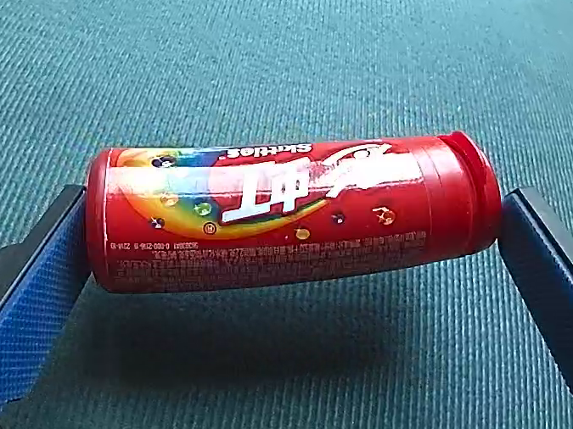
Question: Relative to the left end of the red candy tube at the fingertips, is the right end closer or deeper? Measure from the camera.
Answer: deeper

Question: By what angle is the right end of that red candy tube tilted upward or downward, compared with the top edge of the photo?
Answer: up by 5 degrees

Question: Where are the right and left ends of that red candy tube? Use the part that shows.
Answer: x=499, y=188 and x=85, y=225

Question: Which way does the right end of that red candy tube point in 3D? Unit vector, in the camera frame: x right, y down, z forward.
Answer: (0.98, -0.09, 0.18)

